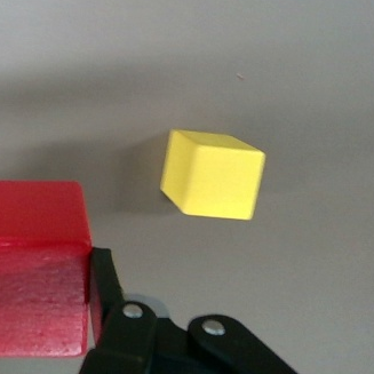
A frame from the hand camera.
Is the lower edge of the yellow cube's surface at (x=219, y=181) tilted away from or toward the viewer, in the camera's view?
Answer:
Away from the viewer
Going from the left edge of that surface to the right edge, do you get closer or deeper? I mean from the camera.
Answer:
Deeper
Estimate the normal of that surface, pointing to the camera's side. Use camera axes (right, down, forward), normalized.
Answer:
[0.27, 0.38, -0.88]
